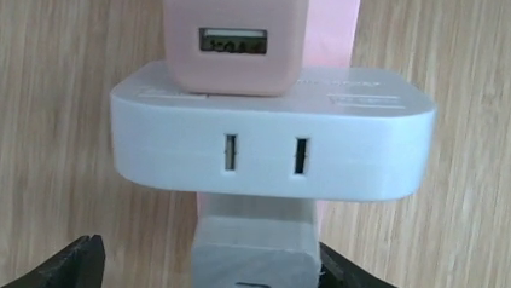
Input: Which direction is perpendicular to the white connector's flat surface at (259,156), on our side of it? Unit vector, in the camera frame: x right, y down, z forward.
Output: [-0.04, 0.26, -0.96]
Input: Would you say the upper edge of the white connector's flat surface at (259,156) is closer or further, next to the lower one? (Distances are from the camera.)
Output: Closer.
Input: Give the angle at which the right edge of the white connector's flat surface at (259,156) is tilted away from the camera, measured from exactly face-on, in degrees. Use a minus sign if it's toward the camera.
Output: -2
